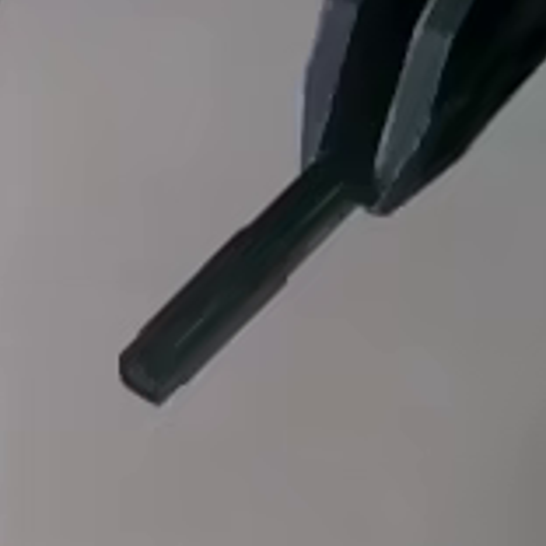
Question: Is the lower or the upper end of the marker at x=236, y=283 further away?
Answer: upper

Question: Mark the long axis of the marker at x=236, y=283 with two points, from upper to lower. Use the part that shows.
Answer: x=345, y=170 and x=131, y=390

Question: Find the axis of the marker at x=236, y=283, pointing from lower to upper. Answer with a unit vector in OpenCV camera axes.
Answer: [0.67, -0.70, 0.26]

